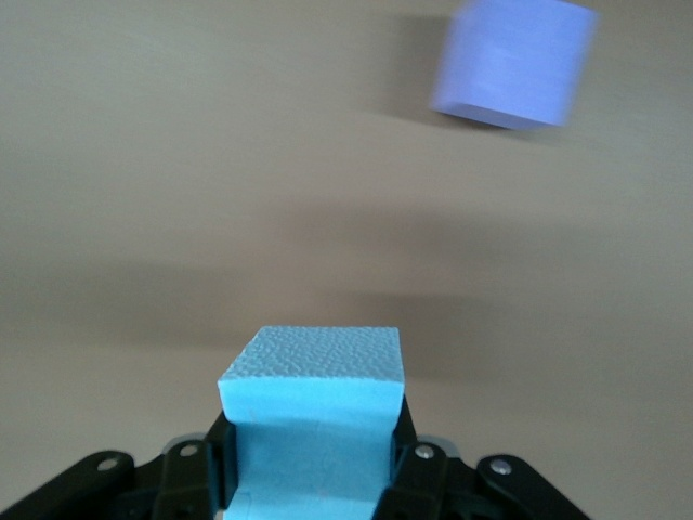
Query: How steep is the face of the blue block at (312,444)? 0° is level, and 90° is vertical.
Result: 10 deg.
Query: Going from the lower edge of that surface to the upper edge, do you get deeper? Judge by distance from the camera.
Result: No.
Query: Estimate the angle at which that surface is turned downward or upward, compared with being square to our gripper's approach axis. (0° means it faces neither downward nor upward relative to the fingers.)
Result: 0 deg.
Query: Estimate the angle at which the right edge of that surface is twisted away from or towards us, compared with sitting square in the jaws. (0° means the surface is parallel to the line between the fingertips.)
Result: Towards us by 2 deg.
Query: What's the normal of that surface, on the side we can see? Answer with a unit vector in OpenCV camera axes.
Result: [-0.03, 0.11, -0.99]
